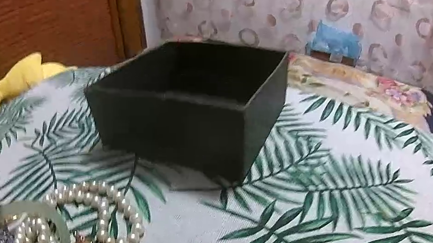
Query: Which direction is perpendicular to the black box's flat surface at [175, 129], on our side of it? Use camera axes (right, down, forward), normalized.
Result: [-0.40, 0.50, -0.77]
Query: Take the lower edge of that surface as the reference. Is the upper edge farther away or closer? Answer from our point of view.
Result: closer
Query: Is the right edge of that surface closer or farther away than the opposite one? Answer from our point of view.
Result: closer
